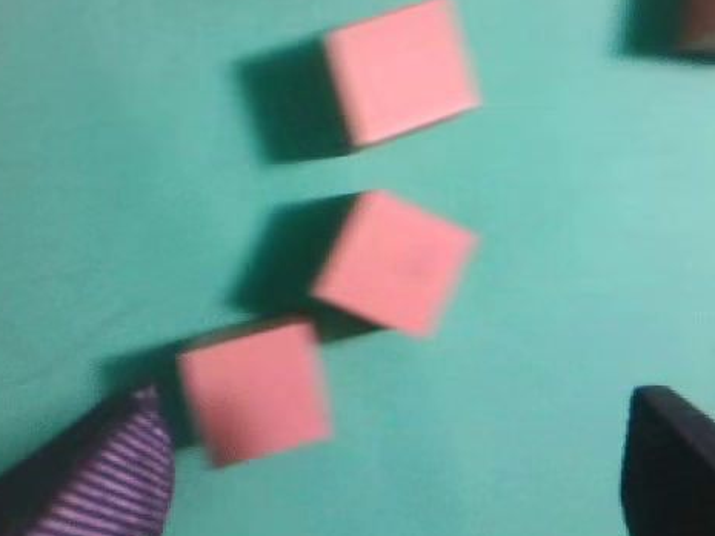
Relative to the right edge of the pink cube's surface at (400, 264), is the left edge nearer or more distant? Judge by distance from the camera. nearer
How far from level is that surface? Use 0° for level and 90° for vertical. 1 degree
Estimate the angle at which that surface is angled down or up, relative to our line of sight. down by 6 degrees
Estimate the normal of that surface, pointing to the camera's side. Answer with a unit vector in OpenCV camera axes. (0.14, 0.10, -0.98)
